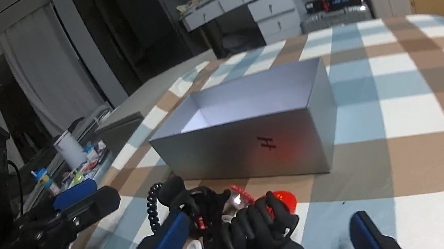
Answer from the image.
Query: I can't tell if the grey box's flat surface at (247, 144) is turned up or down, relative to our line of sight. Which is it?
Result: down
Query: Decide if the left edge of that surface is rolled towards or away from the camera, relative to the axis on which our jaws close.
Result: away from the camera
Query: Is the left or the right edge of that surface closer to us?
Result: the right edge
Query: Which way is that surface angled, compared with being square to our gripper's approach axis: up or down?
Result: down
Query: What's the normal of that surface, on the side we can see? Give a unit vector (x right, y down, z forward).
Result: (-0.42, 0.61, -0.67)
